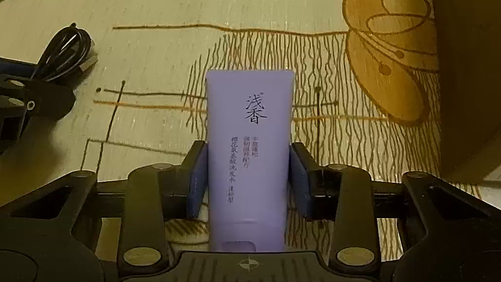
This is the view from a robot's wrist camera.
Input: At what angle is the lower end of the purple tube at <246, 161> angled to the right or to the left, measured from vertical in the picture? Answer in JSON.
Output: {"direction": "right", "degrees": 3}
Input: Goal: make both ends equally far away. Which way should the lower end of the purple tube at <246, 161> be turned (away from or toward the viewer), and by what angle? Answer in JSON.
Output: {"turn": "away", "degrees": 14}
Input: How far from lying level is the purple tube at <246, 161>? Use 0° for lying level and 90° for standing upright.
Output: 8°
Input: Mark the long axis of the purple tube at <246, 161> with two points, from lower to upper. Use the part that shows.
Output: <251, 252> and <242, 70>
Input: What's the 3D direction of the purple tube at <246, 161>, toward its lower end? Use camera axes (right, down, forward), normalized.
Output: x=0.05, y=0.96, z=-0.28
